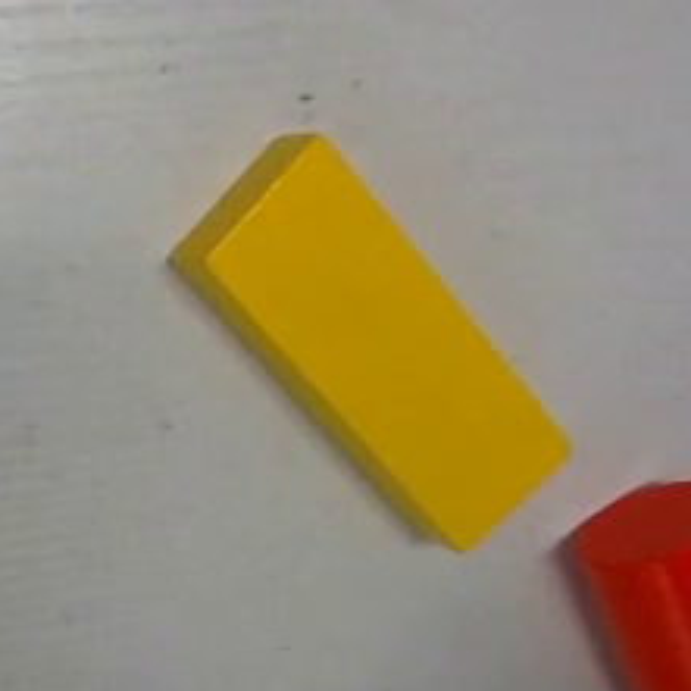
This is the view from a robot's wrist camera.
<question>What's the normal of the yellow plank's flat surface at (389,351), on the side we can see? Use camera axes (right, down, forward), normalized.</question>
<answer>[0.48, 0.16, -0.87]</answer>
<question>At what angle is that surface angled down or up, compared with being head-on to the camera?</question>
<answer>down by 11 deg</answer>
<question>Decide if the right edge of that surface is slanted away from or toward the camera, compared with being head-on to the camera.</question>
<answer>away from the camera</answer>
